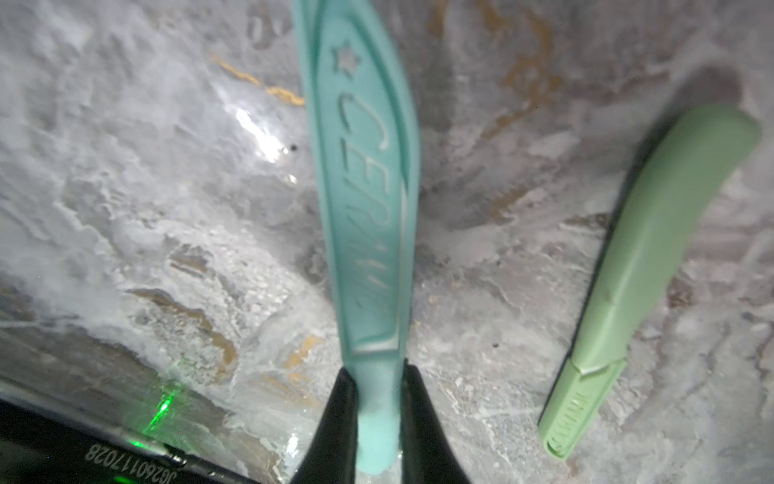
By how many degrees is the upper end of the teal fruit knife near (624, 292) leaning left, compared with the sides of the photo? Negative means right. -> -24
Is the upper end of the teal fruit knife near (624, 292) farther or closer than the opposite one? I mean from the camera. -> closer
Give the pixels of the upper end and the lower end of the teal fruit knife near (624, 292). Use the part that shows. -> (709, 105) and (551, 455)
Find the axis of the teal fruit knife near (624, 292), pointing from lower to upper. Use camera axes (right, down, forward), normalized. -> x=-0.12, y=-0.81, z=-0.57
